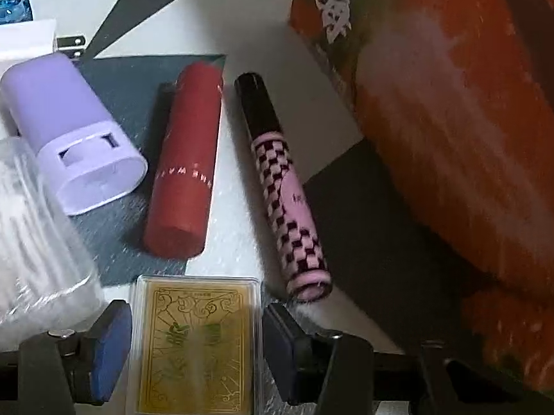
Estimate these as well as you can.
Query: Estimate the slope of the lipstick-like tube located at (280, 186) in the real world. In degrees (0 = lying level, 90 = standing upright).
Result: 1 degree
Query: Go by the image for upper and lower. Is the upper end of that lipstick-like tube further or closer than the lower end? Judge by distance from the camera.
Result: further
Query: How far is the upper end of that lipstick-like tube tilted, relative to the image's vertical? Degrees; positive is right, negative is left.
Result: -16
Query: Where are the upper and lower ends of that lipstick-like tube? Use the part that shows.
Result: (245, 73) and (312, 301)
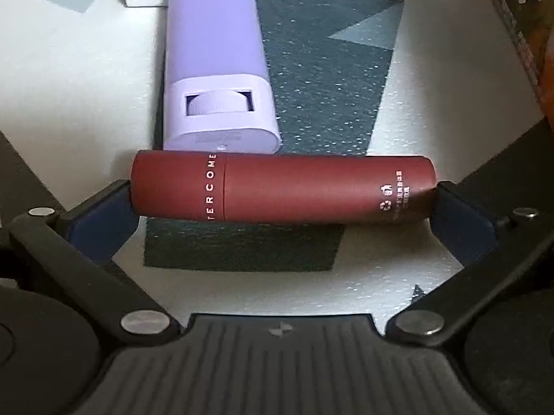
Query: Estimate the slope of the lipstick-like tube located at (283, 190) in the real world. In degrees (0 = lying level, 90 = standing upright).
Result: 1 degree
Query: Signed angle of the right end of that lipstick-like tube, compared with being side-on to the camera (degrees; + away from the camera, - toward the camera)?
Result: 4
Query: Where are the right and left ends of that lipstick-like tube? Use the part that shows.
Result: (436, 191) and (130, 181)
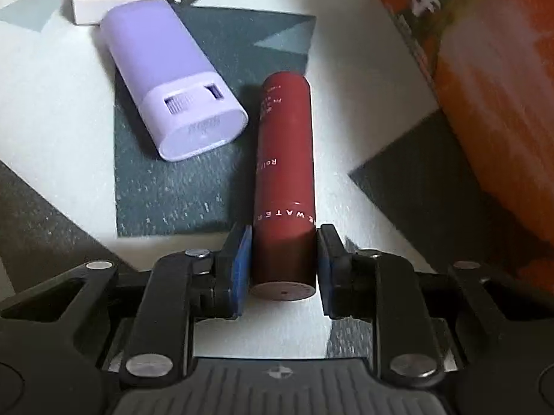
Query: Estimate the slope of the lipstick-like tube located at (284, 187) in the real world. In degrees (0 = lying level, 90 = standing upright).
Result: 9 degrees
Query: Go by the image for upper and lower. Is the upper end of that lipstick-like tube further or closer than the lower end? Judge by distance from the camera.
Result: further
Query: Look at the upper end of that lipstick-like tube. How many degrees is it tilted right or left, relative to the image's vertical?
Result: 1 degree right
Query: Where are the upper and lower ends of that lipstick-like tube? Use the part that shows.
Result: (285, 72) and (283, 301)
